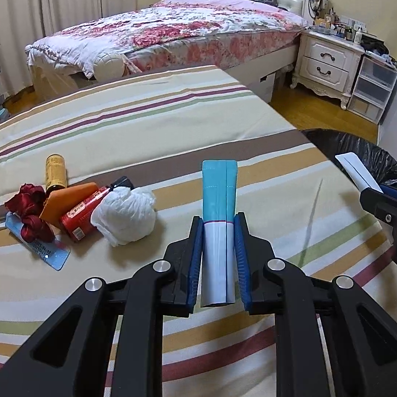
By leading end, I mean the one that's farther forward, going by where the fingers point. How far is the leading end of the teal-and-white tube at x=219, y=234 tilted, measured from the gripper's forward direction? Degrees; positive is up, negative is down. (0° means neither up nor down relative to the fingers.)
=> 36
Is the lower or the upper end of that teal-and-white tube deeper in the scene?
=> Upper.
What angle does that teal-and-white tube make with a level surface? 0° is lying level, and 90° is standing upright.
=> 6°.
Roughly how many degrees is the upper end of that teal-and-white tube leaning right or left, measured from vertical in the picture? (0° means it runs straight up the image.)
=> 0°.
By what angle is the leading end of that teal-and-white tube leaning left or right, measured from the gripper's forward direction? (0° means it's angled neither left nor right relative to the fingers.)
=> 1° right.
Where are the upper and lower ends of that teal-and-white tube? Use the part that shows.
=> x=219, y=159 and x=218, y=307
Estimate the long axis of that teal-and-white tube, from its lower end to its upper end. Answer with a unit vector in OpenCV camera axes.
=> x=0.06, y=-0.86, z=0.50
